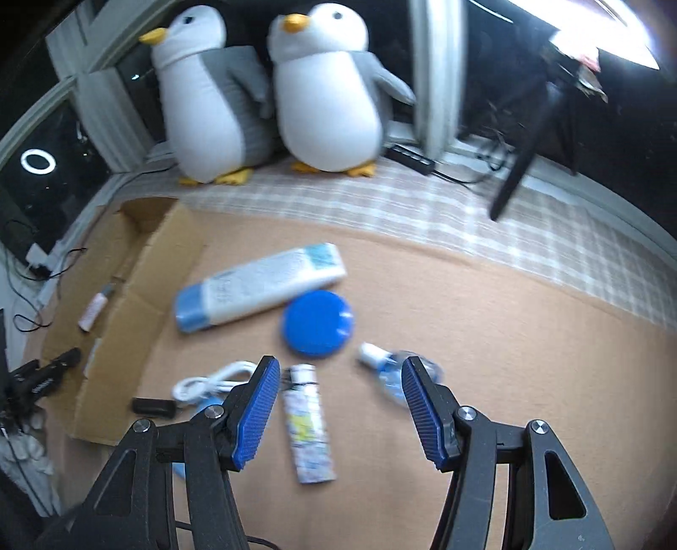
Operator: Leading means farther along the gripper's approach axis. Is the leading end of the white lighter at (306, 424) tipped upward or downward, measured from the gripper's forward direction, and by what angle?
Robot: Up by 43°.
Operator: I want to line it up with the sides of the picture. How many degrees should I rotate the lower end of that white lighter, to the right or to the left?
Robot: Turn it left by 10°.
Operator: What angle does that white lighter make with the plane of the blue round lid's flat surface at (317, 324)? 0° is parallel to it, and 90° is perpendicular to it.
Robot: 3°.
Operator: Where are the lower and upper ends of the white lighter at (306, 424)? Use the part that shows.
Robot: (317, 483) and (297, 364)
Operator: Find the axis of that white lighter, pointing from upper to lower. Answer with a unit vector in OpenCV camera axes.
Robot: x=0.18, y=0.80, z=-0.58
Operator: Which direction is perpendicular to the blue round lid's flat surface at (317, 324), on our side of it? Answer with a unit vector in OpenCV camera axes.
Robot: x=-0.13, y=-0.51, z=-0.85
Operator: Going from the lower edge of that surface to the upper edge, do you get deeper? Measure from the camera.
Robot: Yes.
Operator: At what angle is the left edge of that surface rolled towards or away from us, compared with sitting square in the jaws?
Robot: Away by 7°.
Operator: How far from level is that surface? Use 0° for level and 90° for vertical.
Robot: 3°.
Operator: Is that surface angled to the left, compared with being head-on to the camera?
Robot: Yes.
